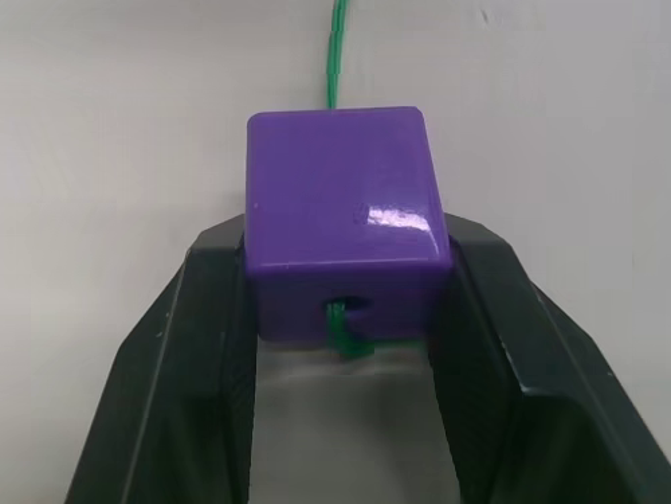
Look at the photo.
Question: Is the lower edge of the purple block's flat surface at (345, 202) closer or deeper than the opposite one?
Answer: closer

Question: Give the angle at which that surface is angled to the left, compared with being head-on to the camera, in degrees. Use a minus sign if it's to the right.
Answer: -4

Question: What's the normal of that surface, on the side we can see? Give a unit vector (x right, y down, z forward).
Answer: x=0.05, y=-0.43, z=-0.90

